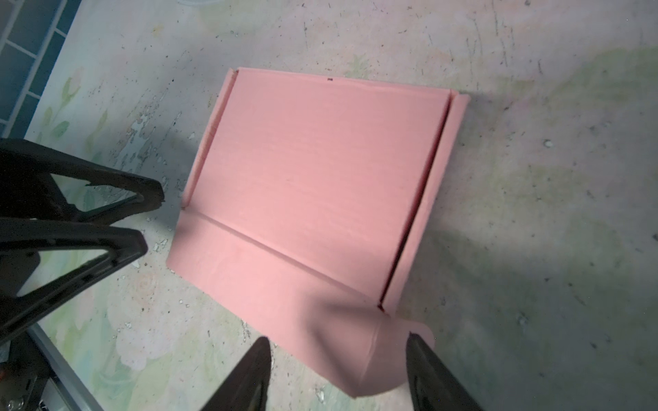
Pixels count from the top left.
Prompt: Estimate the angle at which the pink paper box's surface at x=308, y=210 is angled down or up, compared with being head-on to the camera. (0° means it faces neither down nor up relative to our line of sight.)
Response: Up by 13 deg.

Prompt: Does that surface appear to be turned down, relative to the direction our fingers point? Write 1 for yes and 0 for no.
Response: 0

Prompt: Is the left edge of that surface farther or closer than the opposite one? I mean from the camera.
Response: Farther.

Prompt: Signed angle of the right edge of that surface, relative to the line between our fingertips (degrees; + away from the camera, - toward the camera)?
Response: -21

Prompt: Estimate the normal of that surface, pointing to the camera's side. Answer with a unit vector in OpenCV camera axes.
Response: x=-0.37, y=-0.22, z=-0.90

